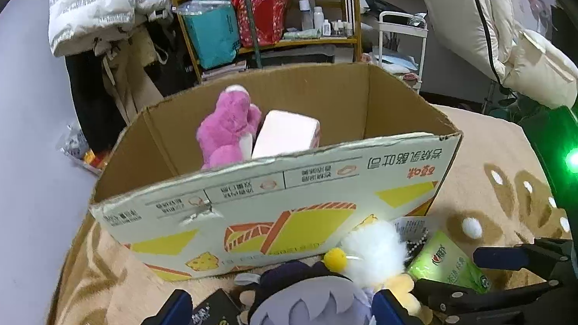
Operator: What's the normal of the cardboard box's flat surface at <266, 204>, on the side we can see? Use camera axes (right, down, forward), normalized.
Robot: (0.20, 0.64, -0.75)
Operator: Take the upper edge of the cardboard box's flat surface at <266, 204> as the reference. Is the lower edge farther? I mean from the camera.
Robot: Yes
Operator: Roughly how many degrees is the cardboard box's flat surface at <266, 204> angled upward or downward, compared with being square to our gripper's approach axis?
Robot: 40 deg downward
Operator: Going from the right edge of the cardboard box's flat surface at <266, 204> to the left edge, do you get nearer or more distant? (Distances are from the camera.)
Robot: Nearer
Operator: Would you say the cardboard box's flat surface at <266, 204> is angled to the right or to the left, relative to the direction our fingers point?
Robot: To the right
